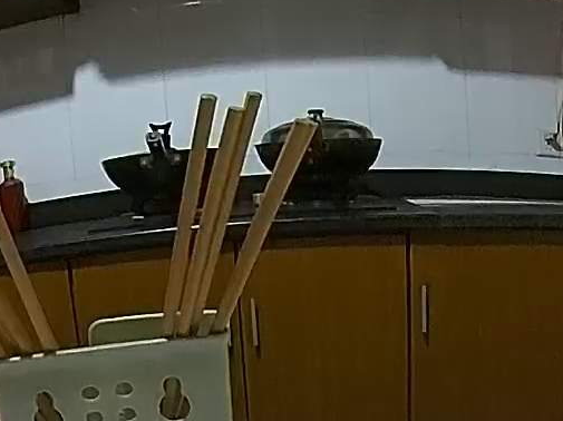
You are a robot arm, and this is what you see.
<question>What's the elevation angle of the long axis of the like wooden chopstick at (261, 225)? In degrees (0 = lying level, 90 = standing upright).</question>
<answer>57°</answer>
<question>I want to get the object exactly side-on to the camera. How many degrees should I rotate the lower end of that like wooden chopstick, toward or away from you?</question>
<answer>turn it 26° toward me</answer>
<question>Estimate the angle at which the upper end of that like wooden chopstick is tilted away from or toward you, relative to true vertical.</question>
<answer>24° toward me</answer>
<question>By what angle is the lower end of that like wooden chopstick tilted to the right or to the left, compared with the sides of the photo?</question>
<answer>23° to the left</answer>
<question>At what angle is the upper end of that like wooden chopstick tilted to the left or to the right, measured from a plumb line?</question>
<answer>25° to the right</answer>
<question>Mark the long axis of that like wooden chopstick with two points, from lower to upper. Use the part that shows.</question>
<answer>(216, 334) and (307, 118)</answer>
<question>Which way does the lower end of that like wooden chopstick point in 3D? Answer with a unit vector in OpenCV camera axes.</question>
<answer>[-0.36, 0.85, 0.39]</answer>
